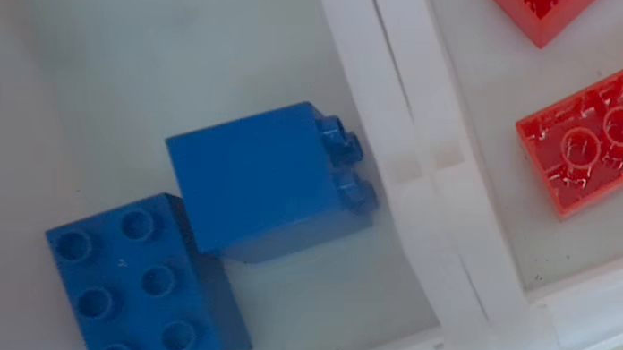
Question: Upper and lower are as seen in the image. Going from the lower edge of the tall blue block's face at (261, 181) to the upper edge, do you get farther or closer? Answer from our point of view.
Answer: farther

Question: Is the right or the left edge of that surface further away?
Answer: left

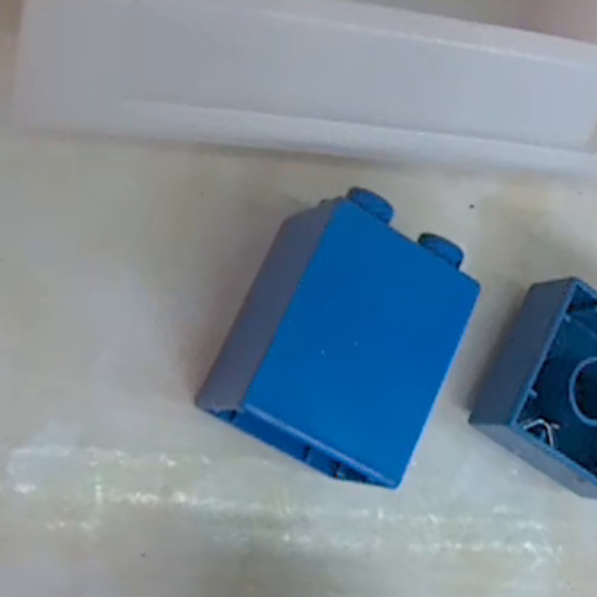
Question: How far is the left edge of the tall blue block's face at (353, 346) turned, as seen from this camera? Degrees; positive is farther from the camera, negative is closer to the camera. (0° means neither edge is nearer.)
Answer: -20

